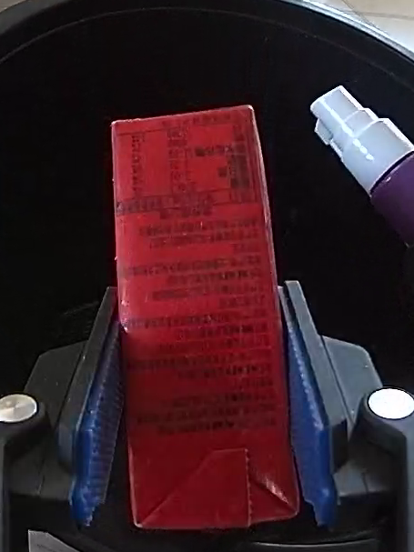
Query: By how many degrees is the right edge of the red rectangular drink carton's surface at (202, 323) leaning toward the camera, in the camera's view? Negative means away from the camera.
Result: 5
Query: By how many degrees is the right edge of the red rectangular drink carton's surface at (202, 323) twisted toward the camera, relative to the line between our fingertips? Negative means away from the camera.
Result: 5
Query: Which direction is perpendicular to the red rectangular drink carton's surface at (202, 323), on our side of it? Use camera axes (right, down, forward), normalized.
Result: (-0.07, -0.13, -0.99)
